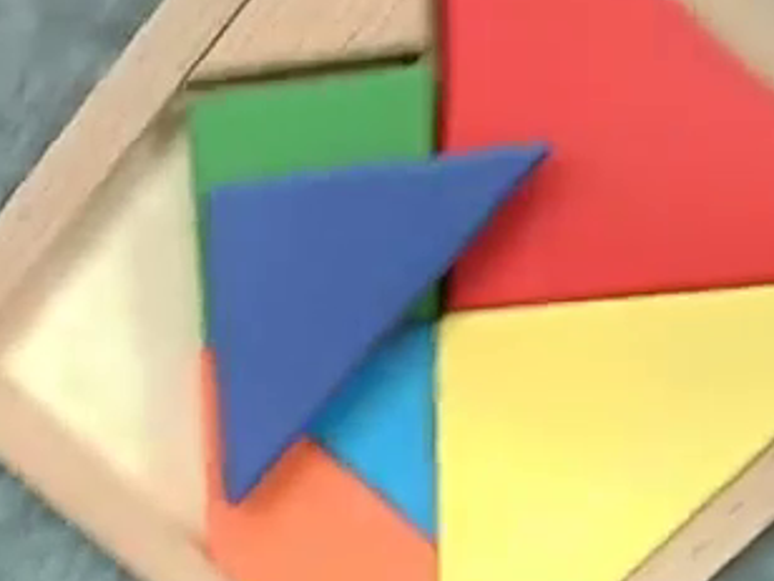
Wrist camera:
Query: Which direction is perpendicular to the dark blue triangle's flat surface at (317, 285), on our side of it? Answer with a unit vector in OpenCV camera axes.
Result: x=0.12, y=0.01, z=-0.99
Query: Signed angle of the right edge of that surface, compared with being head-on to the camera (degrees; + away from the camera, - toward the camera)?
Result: 4
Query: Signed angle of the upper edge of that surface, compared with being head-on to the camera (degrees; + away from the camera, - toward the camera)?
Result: 0
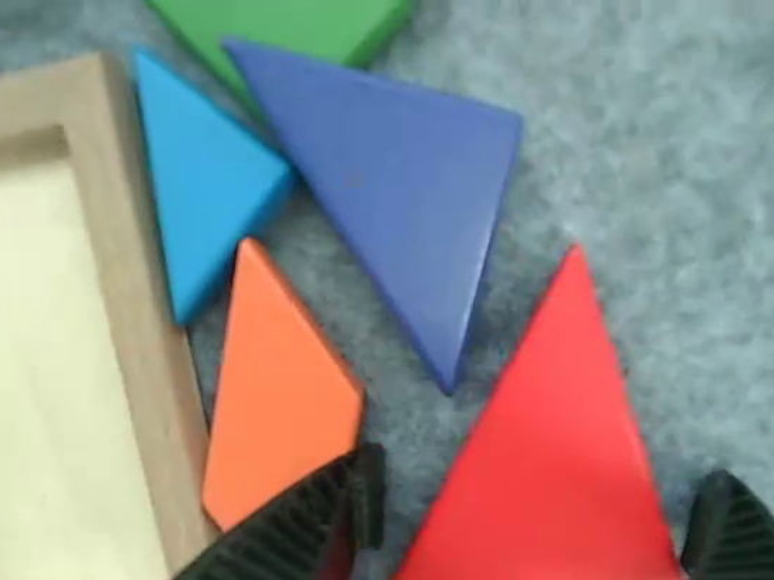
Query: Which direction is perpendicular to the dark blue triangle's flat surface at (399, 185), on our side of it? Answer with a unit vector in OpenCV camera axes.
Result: x=0.03, y=0.14, z=-0.99
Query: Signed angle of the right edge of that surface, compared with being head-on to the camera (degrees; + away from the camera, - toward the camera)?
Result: 3
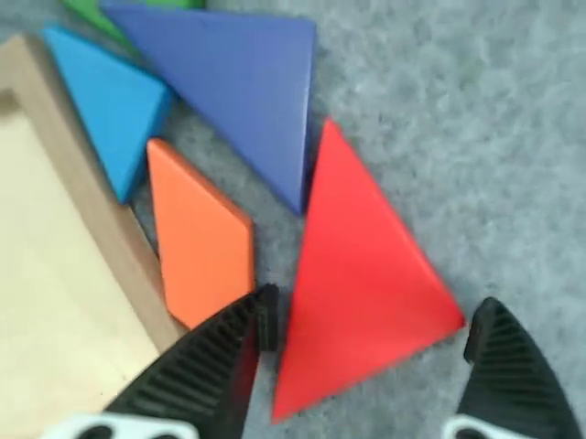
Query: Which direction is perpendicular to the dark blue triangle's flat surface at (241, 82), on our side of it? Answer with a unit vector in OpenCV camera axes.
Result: x=0.13, y=0.32, z=-0.94
